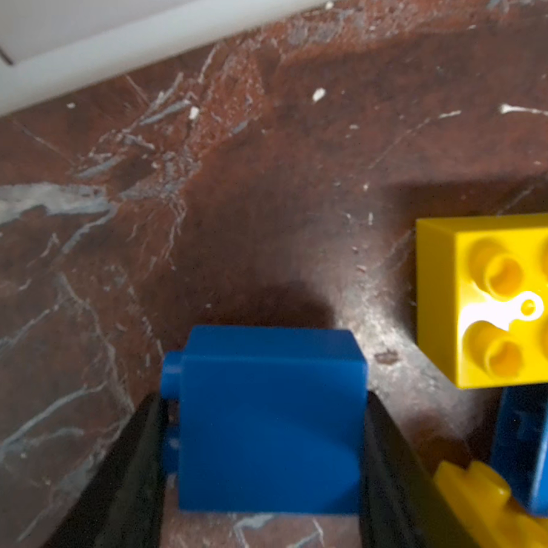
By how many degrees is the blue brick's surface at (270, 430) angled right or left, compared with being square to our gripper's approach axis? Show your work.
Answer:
Normal (right, down, forward): [0.03, 0.23, -0.97]
Fingers: [-0.04, -0.62, 0.78]
Result: 0°
